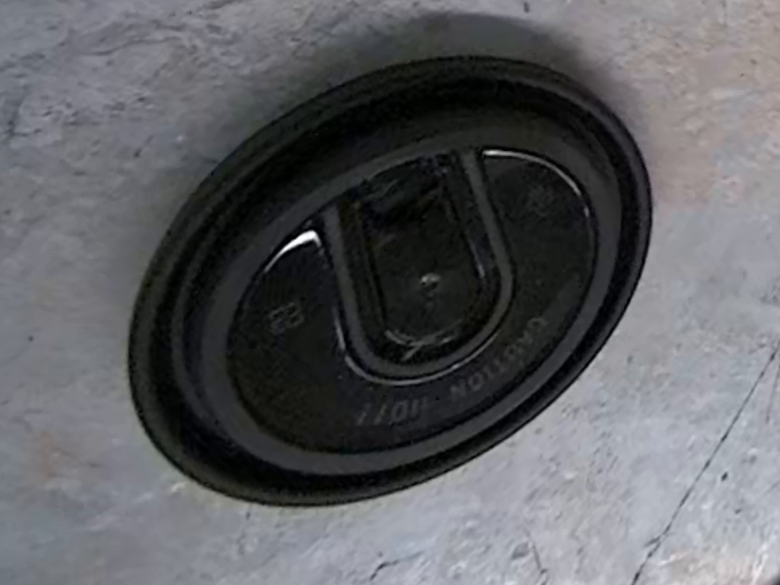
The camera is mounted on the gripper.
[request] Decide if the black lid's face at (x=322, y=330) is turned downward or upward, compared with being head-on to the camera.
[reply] down
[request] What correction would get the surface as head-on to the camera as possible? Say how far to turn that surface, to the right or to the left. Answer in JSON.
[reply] {"turn": "left", "degrees": 5}
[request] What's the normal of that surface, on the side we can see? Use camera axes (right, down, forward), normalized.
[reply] [0.10, 0.27, -0.96]
